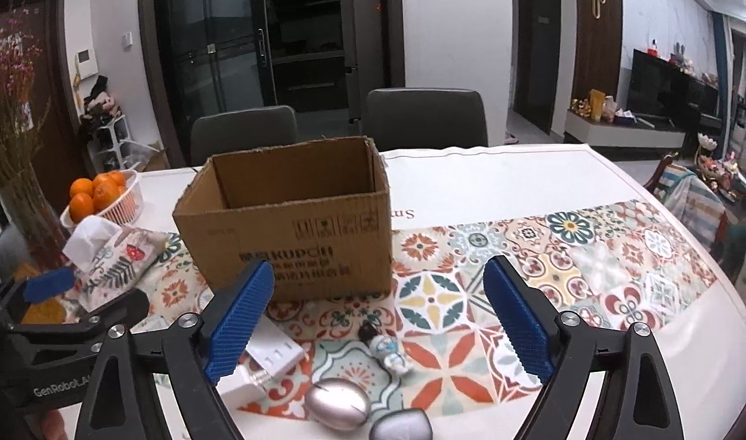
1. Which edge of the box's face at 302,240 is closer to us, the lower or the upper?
upper
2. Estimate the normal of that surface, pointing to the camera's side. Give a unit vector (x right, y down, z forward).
x=0.14, y=0.62, z=-0.77
